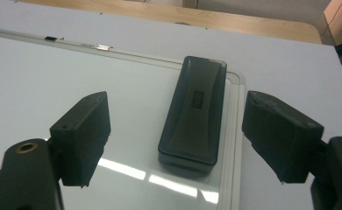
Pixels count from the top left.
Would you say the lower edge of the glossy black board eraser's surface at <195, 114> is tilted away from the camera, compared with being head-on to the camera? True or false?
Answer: False
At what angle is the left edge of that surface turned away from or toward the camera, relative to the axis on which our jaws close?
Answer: Away from the camera by 1°
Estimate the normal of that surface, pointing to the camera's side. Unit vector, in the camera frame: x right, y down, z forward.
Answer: (0.02, -0.58, -0.81)
